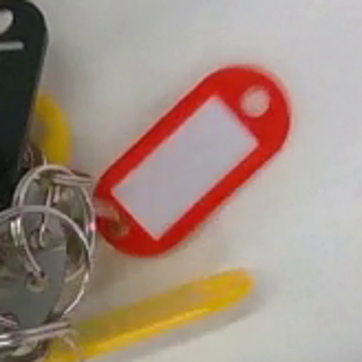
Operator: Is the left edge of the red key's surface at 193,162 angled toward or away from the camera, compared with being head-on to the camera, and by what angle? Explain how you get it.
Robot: Normal (right, down, forward): [0.13, -0.10, -0.99]
Result: 8 degrees toward
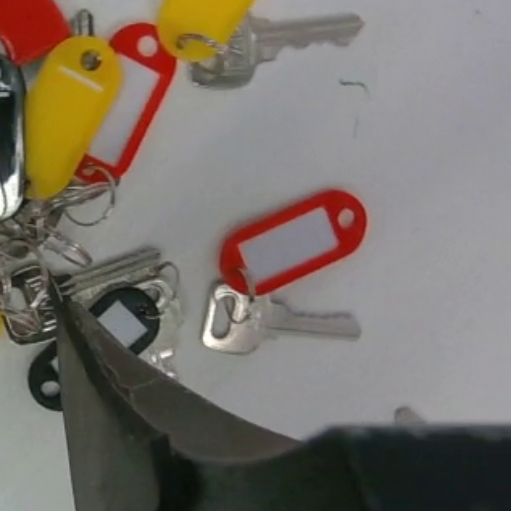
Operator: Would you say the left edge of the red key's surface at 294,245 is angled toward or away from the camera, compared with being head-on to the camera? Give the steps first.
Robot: Normal (right, down, forward): [0.43, 0.14, -0.89]
Result: Toward
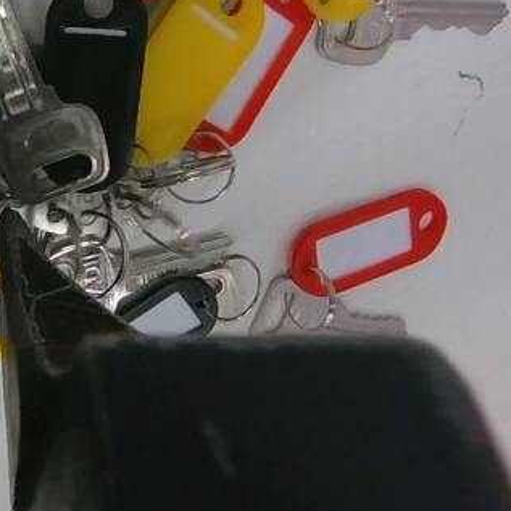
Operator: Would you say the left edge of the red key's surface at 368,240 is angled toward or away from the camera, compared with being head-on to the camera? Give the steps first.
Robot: Normal (right, down, forward): [0.53, 0.38, -0.76]
Result: Toward
